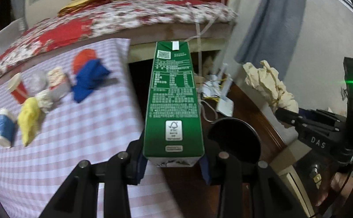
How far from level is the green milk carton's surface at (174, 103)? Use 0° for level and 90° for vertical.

4 deg

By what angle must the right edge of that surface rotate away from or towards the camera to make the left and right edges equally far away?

turn it 2 deg towards the camera

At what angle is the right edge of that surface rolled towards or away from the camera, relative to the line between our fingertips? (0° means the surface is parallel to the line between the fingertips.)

0 deg

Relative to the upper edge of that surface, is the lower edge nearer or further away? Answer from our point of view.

nearer

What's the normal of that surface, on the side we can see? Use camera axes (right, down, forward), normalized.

(0.04, -0.55, -0.83)

